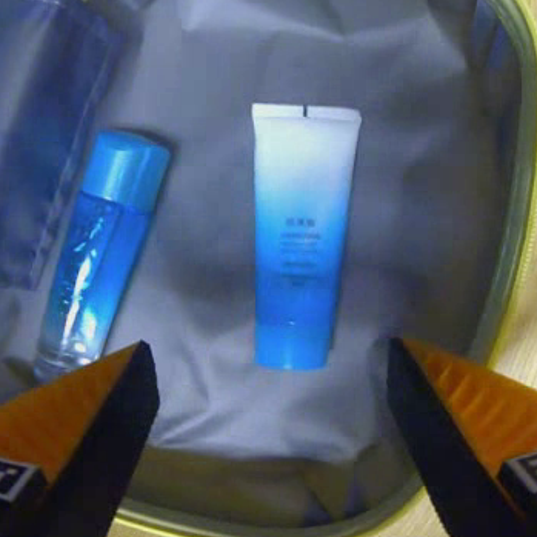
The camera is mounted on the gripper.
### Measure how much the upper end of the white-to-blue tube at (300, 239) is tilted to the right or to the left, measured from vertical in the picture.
to the right by 4°

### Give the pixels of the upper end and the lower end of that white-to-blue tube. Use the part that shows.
(309, 106) and (288, 371)

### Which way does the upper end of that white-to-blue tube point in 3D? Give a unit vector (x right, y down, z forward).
x=0.07, y=-1.00, z=-0.01

